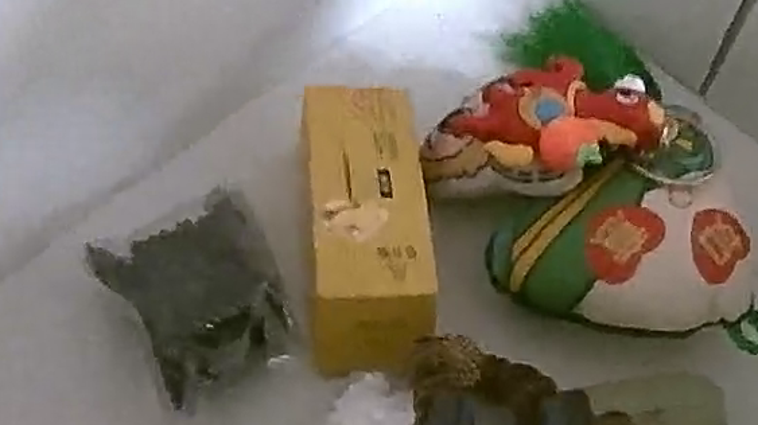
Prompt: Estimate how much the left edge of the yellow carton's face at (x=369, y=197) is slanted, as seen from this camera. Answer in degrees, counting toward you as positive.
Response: 8

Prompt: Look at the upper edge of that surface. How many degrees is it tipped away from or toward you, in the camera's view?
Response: Away by 36 degrees.

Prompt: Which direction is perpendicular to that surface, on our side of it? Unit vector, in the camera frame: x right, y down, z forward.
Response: [0.12, -0.57, -0.82]

